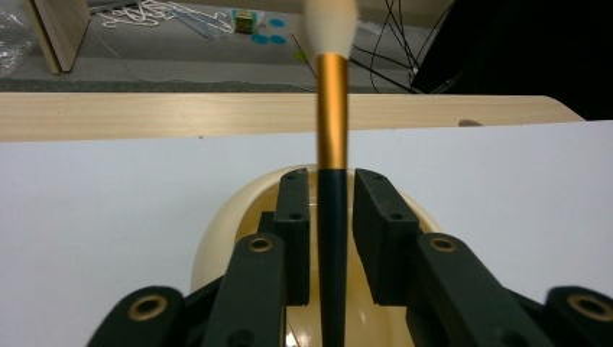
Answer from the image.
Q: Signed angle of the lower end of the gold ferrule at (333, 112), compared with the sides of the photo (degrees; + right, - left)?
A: 0
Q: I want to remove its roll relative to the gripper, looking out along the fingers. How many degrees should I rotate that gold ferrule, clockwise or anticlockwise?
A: 0 degrees
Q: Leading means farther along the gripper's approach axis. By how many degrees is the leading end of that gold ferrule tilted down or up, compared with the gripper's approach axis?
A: 74 degrees up
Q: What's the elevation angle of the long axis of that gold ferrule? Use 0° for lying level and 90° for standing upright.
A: 44 degrees
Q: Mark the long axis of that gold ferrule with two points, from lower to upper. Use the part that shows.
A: (333, 168) and (333, 53)
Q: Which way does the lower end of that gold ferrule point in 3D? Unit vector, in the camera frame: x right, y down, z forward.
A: x=0.01, y=1.00, z=0.03
